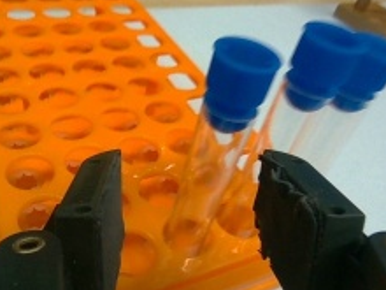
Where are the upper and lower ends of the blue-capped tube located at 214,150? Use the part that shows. 251,40 and 178,255
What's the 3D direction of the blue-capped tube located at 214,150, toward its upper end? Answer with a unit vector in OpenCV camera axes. [0.20, -0.73, -0.65]
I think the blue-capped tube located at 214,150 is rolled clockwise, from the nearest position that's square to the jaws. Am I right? yes
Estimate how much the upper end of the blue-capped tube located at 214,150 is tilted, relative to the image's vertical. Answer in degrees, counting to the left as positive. -19
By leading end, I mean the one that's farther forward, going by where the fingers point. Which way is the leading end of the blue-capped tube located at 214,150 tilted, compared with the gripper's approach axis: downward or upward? down
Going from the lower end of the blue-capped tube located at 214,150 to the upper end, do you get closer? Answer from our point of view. yes
